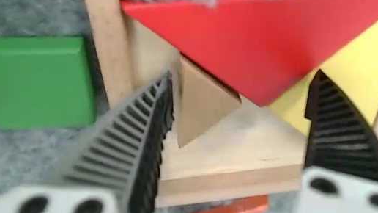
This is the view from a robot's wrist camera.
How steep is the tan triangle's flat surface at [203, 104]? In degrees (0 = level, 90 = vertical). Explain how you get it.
Normal (right, down, forward): [0.06, 0.64, -0.77]
Up: [0.02, 0.62, -0.79]
Result: 3 degrees
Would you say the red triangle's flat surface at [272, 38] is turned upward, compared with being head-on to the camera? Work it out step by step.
Normal (right, down, forward): [0.05, 0.66, -0.75]
Result: no
